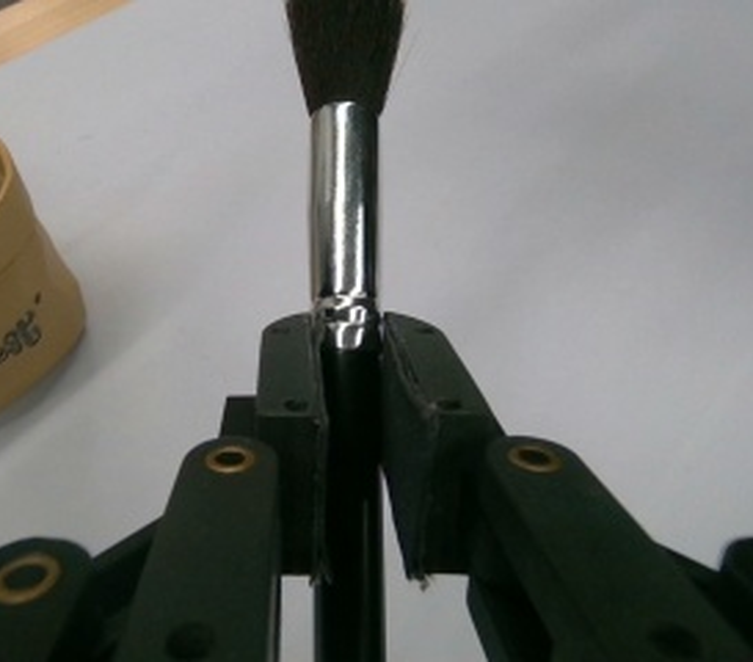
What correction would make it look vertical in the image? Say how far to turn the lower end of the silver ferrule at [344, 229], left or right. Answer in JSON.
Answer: {"turn": "left", "degrees": 1}
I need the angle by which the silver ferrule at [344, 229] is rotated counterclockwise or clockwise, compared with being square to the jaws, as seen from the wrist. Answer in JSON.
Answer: {"direction": "none", "degrees": 0}
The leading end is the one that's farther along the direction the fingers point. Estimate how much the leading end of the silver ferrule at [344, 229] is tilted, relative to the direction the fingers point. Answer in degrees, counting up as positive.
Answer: 63
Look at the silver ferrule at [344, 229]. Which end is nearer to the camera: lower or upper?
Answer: lower
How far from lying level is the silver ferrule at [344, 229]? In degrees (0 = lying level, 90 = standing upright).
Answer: 25°
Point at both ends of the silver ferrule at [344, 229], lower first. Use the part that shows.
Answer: [345, 349] and [343, 102]
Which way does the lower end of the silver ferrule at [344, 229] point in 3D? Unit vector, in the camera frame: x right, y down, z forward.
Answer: [0.02, 0.99, -0.16]
